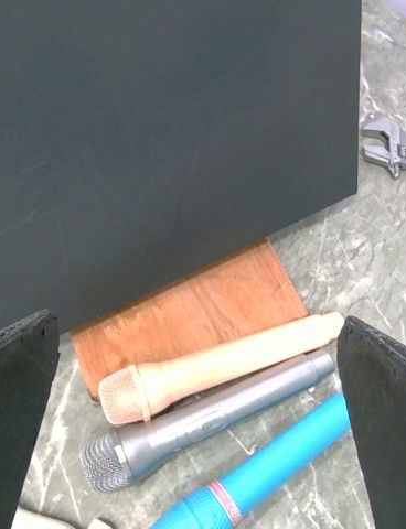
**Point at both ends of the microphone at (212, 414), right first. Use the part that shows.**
(330, 356) and (85, 475)

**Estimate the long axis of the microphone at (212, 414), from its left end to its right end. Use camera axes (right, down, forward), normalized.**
[0.90, -0.33, 0.30]

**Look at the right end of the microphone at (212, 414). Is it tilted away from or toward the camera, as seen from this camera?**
Away from the camera

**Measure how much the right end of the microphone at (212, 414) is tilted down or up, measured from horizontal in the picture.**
Up by 26°

